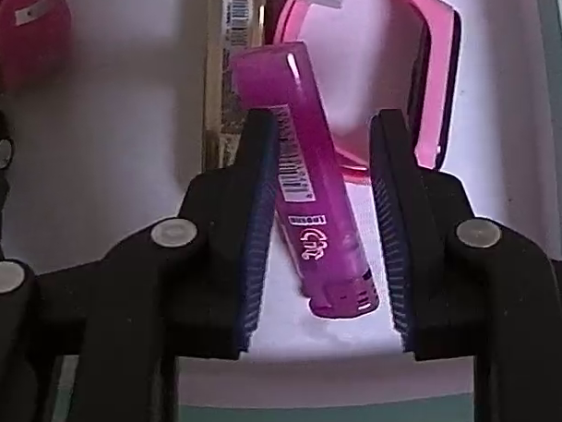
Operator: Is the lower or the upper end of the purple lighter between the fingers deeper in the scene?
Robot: lower
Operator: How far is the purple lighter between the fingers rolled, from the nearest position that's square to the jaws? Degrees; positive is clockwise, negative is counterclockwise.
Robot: -12
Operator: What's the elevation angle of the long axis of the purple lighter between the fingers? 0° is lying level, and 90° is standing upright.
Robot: 19 deg
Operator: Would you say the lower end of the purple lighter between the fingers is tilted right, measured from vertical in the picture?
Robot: yes
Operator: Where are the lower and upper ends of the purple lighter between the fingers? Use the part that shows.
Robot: (x=345, y=321) and (x=274, y=41)
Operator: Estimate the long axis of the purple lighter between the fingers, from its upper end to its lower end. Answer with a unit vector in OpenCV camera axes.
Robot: [0.23, 0.85, 0.48]
